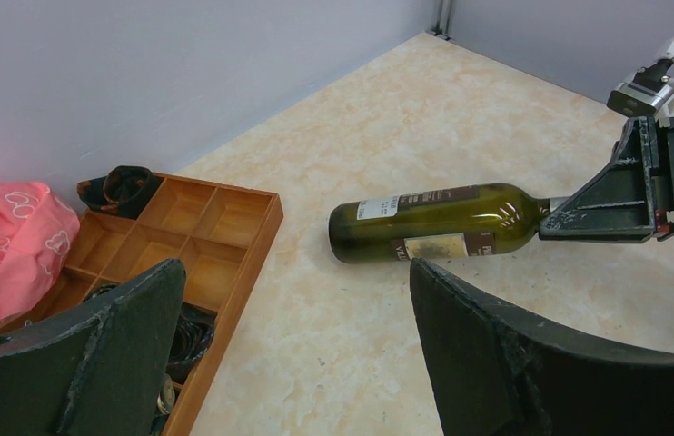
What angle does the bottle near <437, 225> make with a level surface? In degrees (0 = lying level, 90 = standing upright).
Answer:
18 degrees
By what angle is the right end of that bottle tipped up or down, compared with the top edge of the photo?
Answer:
Up by 7 degrees
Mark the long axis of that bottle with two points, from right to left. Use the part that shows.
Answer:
<567, 210> and <329, 237>
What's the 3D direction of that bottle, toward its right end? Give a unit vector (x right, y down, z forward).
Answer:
x=0.93, y=-0.13, z=-0.34
